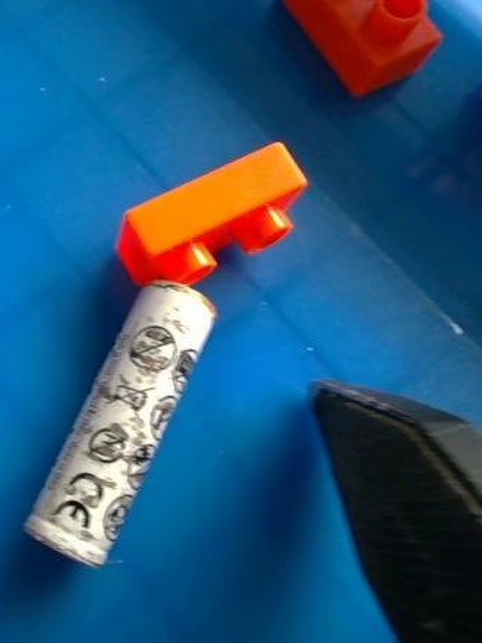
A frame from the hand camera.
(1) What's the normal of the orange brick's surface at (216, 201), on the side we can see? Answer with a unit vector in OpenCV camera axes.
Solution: (0.25, -0.32, -0.91)
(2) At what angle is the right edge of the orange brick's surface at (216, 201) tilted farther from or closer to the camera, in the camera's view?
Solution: Farther from the camera by 13°
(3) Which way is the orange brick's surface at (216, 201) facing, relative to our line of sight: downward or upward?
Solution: Upward
